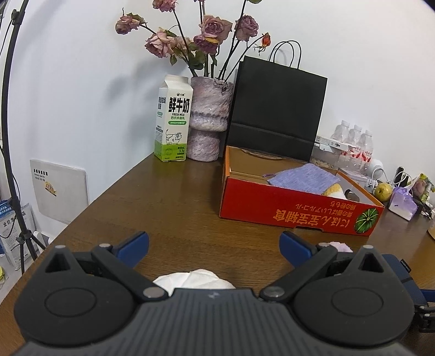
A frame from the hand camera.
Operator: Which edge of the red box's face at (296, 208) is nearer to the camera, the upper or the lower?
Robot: the upper edge
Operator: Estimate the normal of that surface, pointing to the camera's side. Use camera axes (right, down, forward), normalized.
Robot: x=-0.06, y=0.40, z=-0.92
